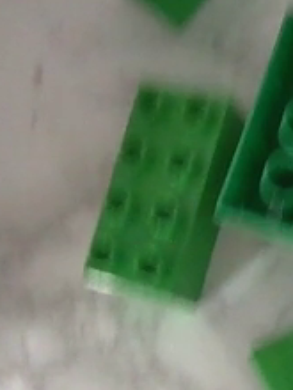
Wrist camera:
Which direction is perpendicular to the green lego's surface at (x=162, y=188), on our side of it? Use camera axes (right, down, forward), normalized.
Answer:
x=-0.41, y=-0.26, z=-0.87
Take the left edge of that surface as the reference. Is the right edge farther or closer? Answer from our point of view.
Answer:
Closer
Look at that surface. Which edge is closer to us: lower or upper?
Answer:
Lower
